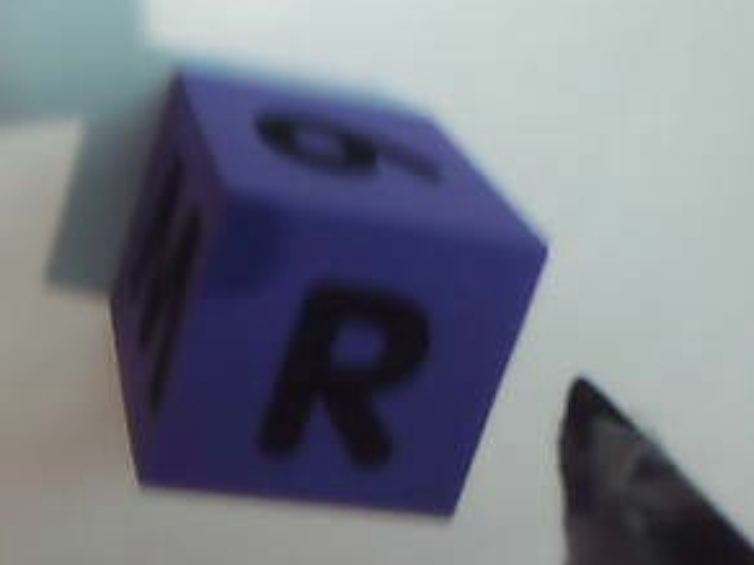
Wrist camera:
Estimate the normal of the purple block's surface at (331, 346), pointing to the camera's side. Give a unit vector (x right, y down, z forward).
(0.33, 0.53, -0.78)
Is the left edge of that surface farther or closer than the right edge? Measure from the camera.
Closer
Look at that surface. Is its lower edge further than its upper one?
Yes
